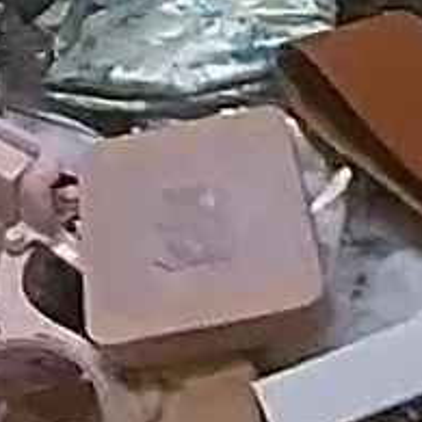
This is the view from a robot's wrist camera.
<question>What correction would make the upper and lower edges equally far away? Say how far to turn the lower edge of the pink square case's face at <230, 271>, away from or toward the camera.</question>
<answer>turn it away from the camera by 33°</answer>
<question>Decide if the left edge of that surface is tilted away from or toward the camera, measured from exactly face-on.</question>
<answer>away from the camera</answer>
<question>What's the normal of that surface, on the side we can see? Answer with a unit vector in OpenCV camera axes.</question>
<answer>[-0.24, -0.57, -0.79]</answer>
